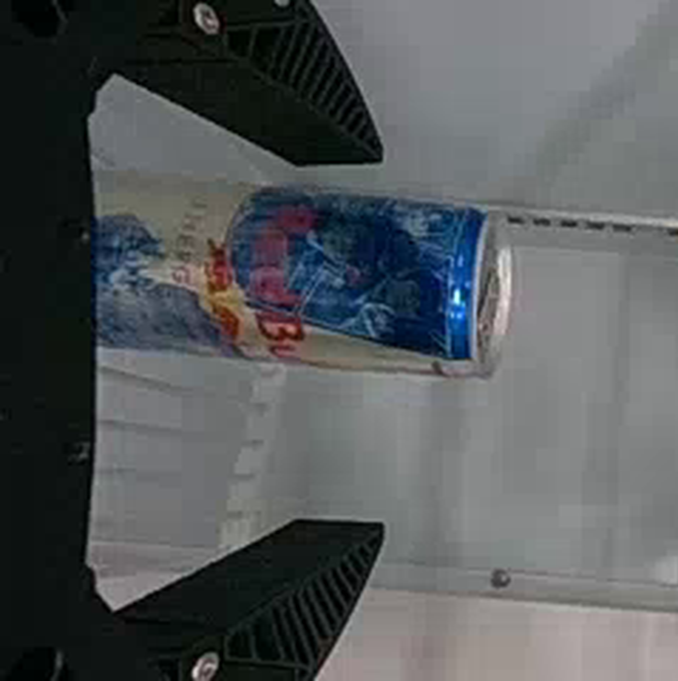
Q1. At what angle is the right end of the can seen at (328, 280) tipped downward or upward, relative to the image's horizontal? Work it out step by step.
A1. Ends: right (510, 300); left (94, 255)
Result: downward by 6 deg

